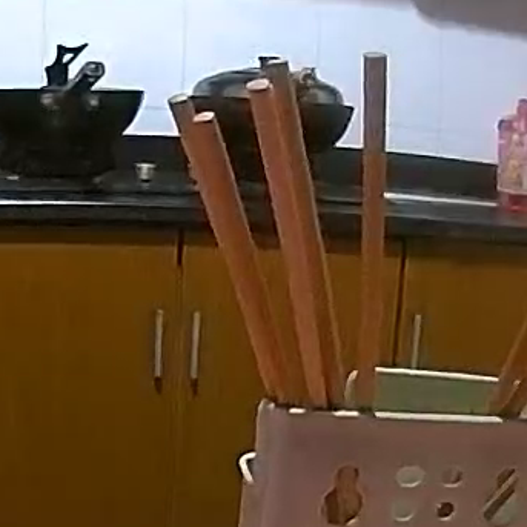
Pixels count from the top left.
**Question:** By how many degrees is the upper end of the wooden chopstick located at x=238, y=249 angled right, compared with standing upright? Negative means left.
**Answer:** -21

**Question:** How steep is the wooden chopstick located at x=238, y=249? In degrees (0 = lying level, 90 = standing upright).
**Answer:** 62°

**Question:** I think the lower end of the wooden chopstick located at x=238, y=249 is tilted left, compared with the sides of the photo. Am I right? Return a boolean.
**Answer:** False

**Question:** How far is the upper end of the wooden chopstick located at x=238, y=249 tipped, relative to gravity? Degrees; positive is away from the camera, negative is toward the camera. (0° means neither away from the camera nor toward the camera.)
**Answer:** -20

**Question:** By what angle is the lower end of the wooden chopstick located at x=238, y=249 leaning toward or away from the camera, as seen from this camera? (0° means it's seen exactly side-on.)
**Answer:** Away by 26°

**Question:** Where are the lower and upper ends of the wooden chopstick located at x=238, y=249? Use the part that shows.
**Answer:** x=287, y=407 and x=185, y=94

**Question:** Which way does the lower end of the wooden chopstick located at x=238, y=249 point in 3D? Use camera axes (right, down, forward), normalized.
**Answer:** [0.26, 0.86, 0.44]

